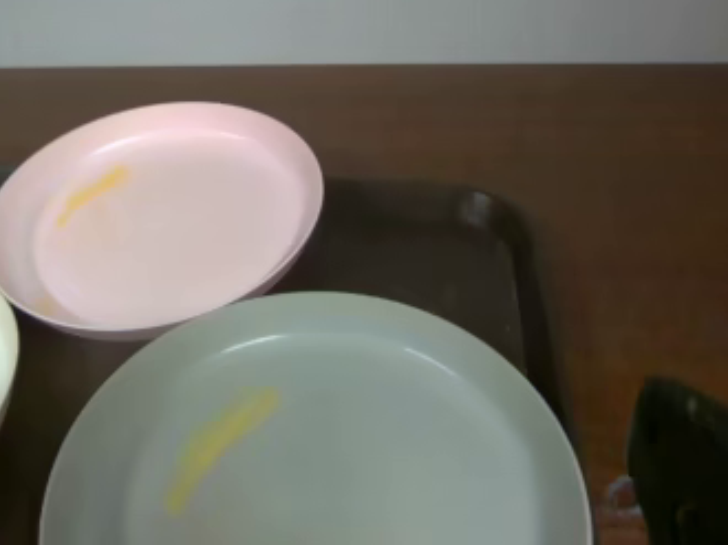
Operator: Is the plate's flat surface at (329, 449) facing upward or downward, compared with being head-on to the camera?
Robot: up
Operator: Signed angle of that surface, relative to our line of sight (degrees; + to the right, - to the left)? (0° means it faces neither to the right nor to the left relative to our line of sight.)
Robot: -2
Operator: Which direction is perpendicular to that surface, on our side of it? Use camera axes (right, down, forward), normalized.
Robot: [-0.01, -0.75, -0.66]
